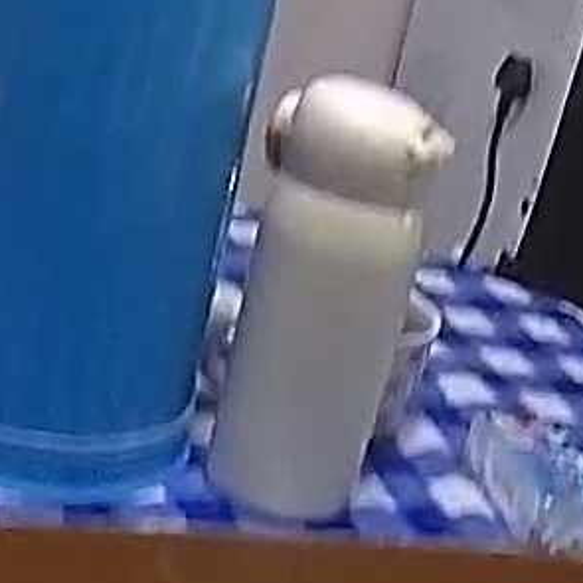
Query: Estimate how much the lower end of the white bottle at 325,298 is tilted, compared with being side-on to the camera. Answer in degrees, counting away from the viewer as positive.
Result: 21
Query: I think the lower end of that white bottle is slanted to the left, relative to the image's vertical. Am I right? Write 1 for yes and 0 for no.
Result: 1
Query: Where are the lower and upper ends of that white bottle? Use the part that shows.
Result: 278,515 and 370,82
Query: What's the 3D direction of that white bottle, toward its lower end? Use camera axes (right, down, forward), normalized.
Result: (-0.19, 0.92, 0.35)
